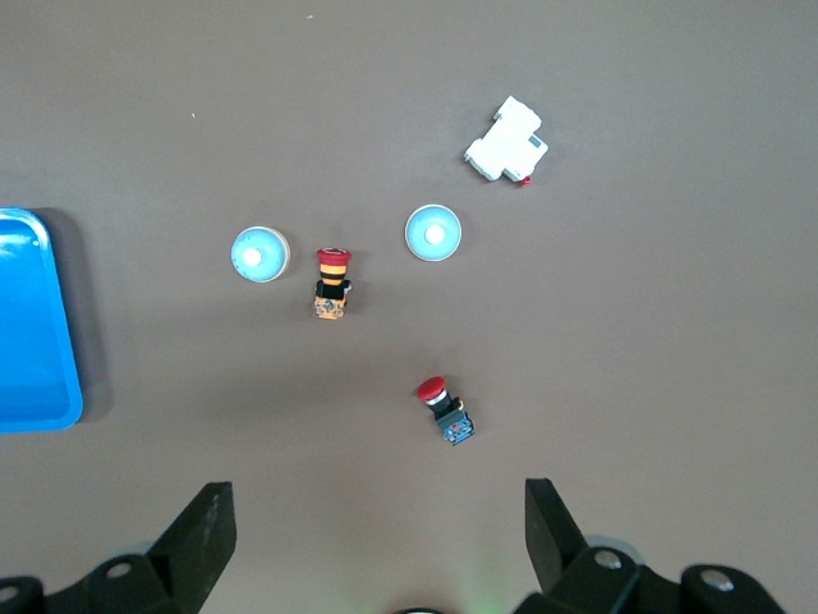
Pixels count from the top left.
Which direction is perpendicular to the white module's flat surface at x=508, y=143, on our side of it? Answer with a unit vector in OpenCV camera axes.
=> x=-0.03, y=0.19, z=-0.98
